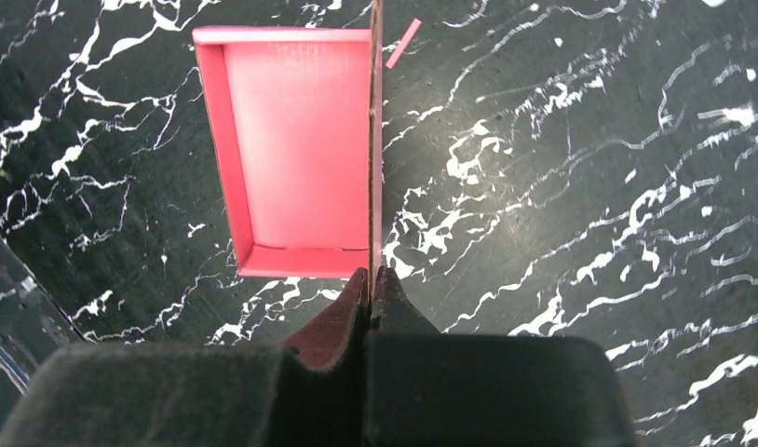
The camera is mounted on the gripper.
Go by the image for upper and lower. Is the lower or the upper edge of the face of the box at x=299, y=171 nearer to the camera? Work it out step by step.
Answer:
Normal (right, down, forward): [0.02, 0.51, -0.86]
Result: Upper
